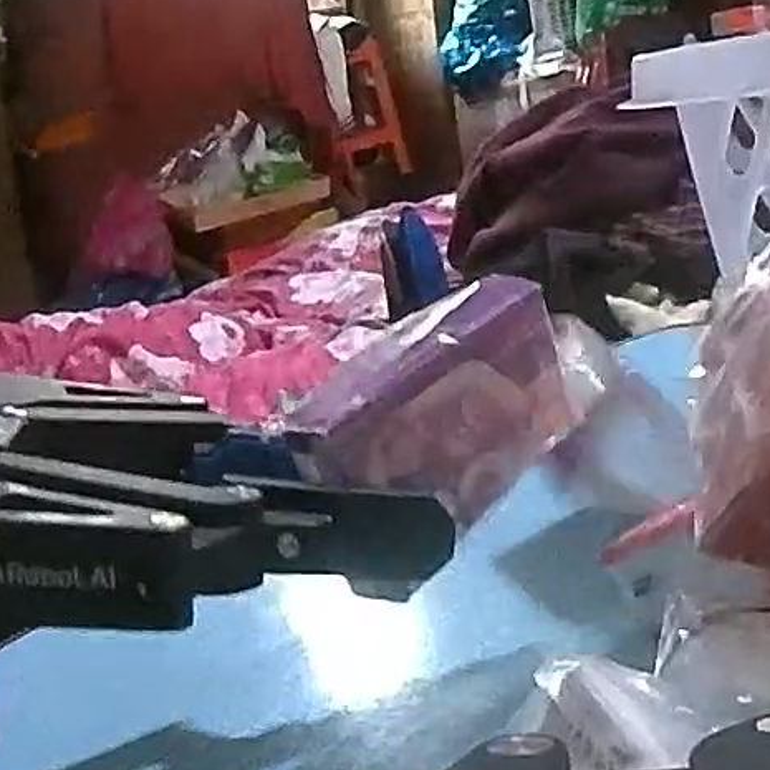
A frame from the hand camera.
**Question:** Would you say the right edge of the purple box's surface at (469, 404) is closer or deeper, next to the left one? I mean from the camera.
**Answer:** deeper

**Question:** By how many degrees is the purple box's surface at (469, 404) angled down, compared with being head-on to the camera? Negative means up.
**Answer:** -2

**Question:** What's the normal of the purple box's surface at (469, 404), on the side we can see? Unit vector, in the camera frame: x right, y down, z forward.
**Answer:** x=0.37, y=-0.04, z=-0.93

